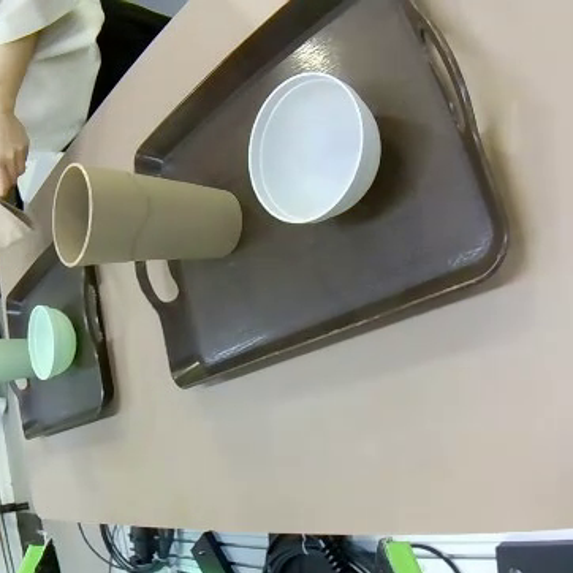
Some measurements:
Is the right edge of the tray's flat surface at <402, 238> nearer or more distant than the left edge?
Nearer
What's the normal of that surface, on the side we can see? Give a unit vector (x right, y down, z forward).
(-0.71, -0.01, -0.70)
